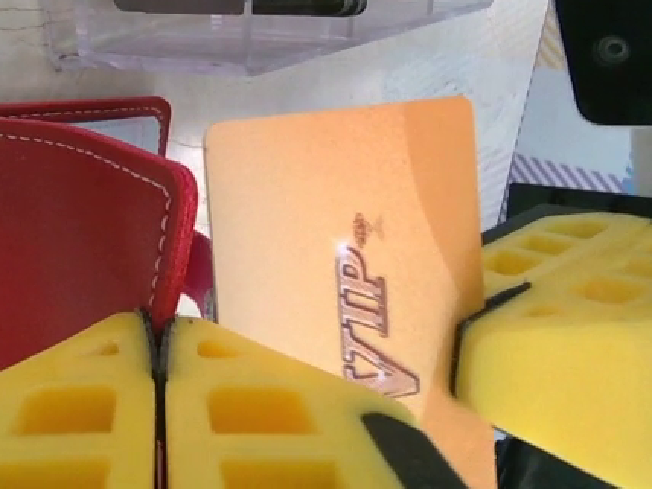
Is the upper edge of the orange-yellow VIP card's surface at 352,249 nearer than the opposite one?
yes
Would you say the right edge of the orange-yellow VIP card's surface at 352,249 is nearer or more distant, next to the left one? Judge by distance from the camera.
more distant
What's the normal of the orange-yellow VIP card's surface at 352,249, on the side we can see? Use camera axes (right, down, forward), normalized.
(0.59, 0.20, -0.79)
